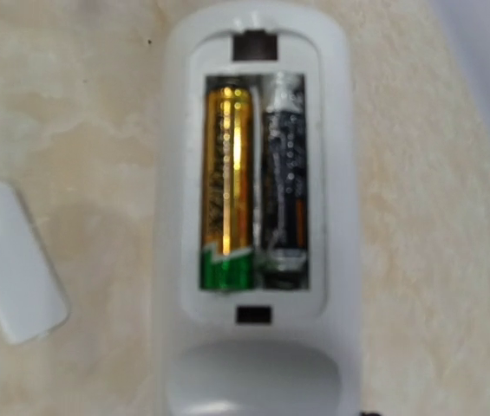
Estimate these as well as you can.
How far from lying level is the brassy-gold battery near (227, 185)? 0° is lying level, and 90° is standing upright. 8 degrees
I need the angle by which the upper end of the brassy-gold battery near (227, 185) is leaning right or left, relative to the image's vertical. Right by 1 degree
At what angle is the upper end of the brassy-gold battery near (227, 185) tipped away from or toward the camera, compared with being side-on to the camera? Away by 15 degrees
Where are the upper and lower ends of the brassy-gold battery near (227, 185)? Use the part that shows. (229, 80) and (226, 290)
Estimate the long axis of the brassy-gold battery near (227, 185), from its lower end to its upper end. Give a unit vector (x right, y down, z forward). x=0.00, y=-0.98, z=0.20
